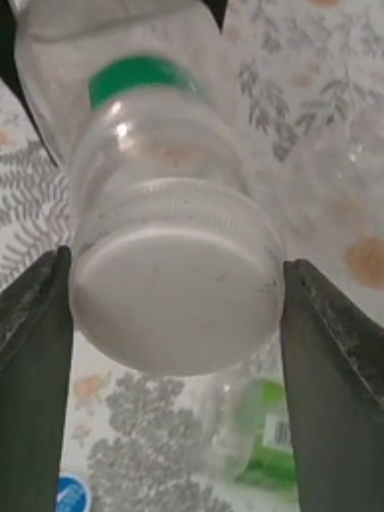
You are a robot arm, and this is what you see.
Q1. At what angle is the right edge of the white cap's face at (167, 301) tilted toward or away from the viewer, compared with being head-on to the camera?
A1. 2 degrees toward.

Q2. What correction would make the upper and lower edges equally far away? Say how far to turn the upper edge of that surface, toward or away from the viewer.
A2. Turn it 41 degrees away from the viewer.

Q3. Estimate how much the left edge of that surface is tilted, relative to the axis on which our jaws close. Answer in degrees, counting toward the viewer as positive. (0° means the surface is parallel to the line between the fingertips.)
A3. 0

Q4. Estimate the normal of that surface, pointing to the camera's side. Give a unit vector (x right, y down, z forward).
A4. x=0.00, y=0.61, z=-0.79

